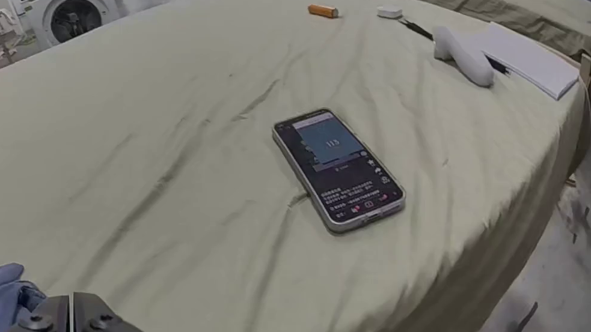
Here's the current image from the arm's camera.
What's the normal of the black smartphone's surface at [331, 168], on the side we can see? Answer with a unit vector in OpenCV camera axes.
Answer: (-0.03, -0.77, -0.63)
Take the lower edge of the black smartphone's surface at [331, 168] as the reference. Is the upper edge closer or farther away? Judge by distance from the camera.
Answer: farther away
